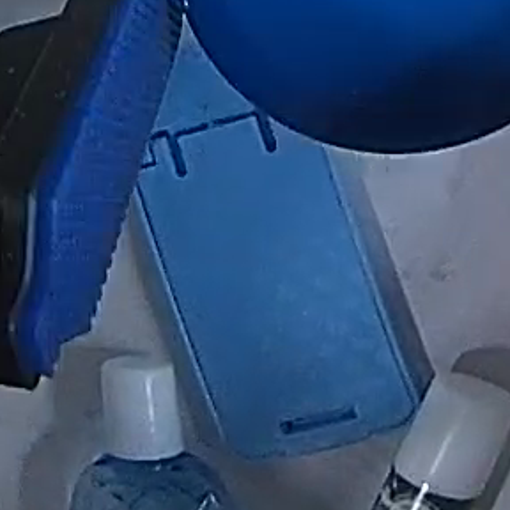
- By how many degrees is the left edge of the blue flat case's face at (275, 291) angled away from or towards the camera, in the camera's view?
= 12 deg away
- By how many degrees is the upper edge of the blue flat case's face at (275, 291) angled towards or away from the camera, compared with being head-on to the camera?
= 13 deg towards
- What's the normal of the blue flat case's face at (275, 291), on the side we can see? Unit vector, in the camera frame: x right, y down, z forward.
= x=-0.21, y=0.19, z=-0.96
